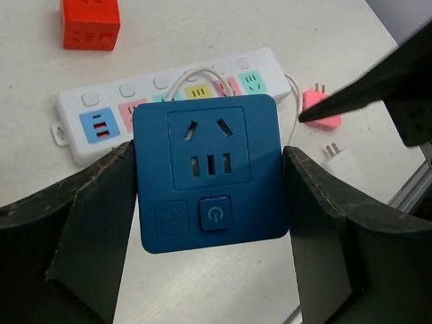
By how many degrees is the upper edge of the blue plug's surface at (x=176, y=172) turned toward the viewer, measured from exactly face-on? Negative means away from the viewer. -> -2
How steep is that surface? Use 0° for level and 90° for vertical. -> 24 deg
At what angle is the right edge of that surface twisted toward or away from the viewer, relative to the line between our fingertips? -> away by 5 deg
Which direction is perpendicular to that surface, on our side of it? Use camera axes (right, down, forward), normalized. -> (0.06, -0.06, -1.00)
